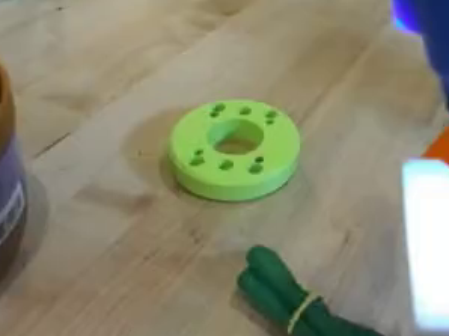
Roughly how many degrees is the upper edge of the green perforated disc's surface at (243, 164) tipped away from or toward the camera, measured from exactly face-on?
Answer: 45 degrees away from the camera
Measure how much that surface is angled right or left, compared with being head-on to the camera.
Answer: 0 degrees
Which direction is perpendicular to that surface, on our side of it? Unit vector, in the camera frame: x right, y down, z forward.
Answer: (-0.02, -0.70, -0.71)
